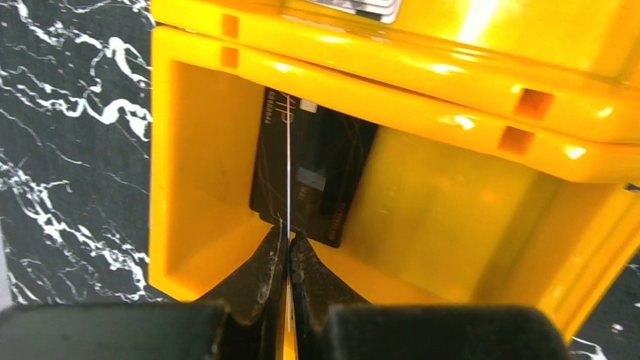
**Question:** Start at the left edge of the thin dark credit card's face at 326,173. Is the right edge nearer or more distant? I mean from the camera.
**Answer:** nearer

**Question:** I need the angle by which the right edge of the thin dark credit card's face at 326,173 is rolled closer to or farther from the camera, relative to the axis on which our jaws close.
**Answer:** closer by 13°

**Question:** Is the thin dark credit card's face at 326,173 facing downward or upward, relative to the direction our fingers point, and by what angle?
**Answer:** up by 27°

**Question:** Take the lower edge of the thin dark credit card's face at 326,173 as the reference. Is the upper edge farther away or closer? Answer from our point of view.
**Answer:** closer

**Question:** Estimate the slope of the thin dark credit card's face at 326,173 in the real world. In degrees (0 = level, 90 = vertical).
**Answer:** 14°

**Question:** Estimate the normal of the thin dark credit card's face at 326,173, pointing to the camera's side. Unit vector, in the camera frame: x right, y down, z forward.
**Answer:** x=-0.16, y=0.35, z=-0.92

